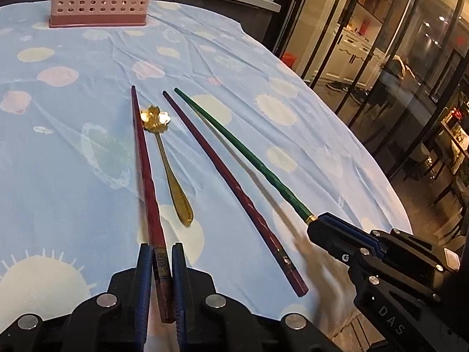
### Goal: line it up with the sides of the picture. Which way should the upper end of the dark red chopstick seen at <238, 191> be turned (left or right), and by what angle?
turn it right by 35 deg

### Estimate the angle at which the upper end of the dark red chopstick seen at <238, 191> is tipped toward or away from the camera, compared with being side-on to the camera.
away by 27 deg

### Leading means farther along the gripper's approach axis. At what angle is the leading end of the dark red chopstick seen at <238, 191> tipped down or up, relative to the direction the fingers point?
up by 39 deg

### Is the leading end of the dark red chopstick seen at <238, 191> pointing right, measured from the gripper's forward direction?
no

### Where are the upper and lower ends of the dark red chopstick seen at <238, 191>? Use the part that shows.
<163, 91> and <304, 294>

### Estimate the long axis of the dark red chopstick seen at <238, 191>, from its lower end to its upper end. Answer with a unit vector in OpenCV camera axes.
x=-0.54, y=-0.73, z=0.41

